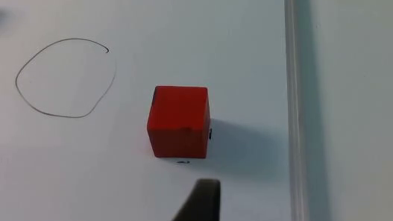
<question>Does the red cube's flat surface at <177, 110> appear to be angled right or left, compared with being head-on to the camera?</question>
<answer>Left</answer>
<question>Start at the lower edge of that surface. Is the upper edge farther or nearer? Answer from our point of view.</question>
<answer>Farther</answer>
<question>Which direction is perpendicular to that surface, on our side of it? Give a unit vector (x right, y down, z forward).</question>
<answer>x=-0.10, y=-0.60, z=-0.79</answer>
